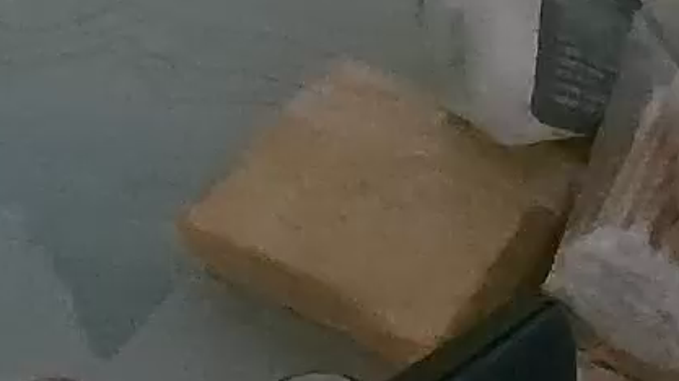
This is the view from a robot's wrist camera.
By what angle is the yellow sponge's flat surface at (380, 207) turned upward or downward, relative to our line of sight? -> 45 deg up.
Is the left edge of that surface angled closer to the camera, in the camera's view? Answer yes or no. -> No.
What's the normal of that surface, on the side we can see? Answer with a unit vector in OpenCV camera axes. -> [-0.29, -0.69, -0.66]
